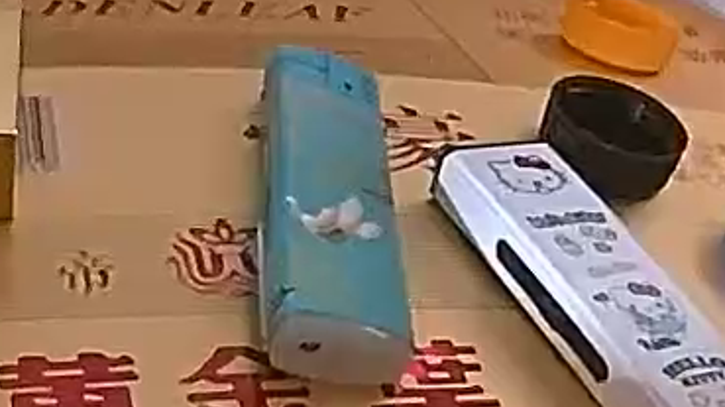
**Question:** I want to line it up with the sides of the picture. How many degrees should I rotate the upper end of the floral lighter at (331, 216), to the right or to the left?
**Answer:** turn it 3° to the right

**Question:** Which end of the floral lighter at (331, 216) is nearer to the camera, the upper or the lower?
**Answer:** the lower end

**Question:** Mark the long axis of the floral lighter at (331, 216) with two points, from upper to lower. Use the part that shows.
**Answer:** (323, 45) and (339, 389)

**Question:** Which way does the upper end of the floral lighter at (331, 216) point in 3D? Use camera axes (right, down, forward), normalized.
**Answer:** (-0.05, -0.62, 0.78)

